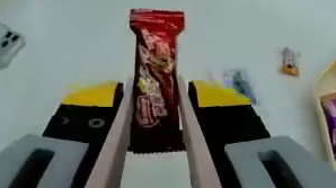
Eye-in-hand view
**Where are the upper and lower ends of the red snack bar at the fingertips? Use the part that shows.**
(x=156, y=10) and (x=155, y=153)

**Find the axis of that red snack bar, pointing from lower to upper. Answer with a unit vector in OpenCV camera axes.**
(-0.02, -0.97, 0.25)

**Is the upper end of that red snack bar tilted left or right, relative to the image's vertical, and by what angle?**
1° right

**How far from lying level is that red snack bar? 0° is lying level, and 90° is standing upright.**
10°

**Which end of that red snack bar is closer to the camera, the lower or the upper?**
lower

